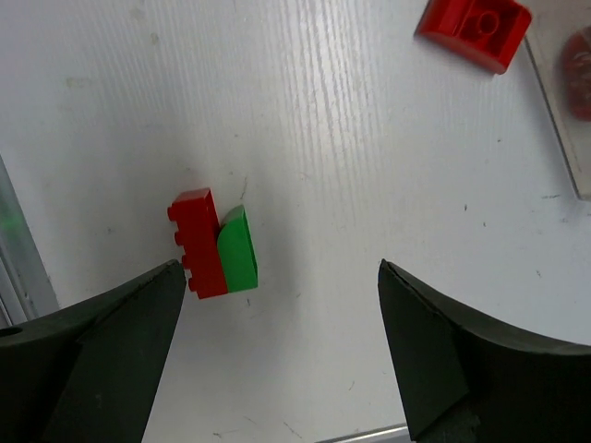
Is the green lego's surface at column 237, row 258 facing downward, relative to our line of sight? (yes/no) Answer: yes
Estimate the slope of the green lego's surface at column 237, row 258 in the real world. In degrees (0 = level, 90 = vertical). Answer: 3°
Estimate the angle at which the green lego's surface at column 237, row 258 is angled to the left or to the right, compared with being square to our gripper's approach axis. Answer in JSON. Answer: {"direction": "right", "degrees": 11}
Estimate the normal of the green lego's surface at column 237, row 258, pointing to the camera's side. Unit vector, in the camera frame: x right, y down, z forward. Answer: x=0.15, y=0.26, z=-0.95
